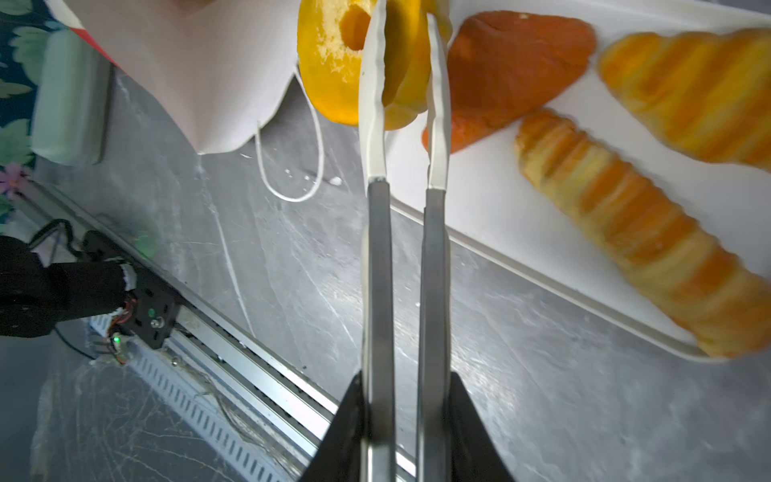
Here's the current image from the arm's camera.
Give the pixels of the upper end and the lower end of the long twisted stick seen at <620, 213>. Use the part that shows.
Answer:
<525, 117> and <753, 351>
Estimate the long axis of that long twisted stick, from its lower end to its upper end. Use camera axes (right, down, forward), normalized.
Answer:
(-0.61, -0.76, 0.21)
